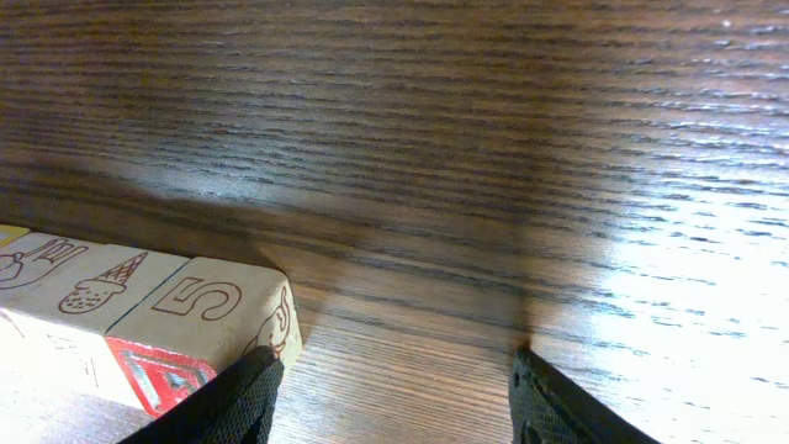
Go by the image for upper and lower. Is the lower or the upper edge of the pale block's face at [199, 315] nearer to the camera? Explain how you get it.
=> Normal (right, down, forward): (-0.04, -0.84, -0.54)
Result: the lower edge
